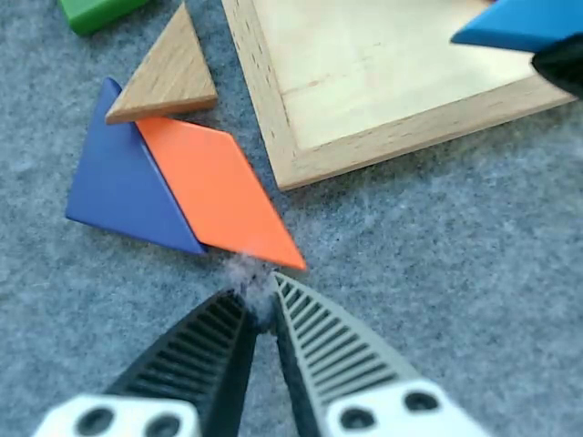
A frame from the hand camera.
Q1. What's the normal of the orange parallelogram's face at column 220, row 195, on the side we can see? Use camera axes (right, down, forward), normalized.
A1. x=-0.08, y=-0.06, z=-0.99

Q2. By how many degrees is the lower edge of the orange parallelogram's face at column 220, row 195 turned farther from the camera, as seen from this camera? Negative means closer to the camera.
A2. -7

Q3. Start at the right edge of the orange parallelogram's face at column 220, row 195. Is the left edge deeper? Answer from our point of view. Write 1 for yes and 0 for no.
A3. 1

